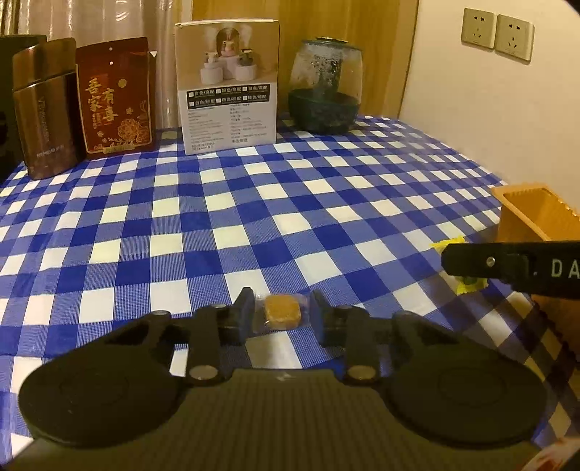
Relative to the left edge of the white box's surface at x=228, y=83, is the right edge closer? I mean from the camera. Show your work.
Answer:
Normal (right, down, forward): (0.35, 0.62, -0.71)
Result: no
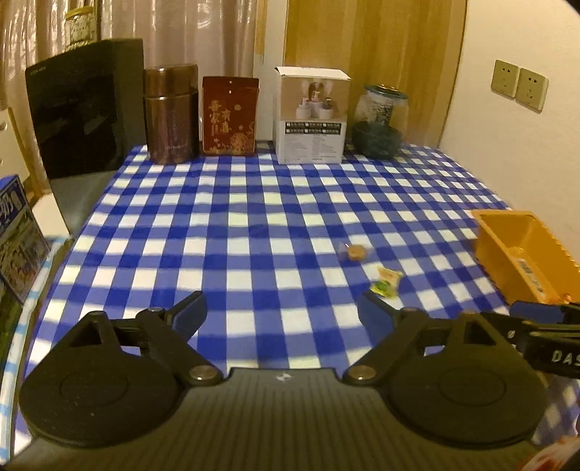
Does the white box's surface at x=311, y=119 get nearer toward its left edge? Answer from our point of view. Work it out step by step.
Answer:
Normal (right, down, forward): (0.14, 0.64, -0.75)
Result: yes
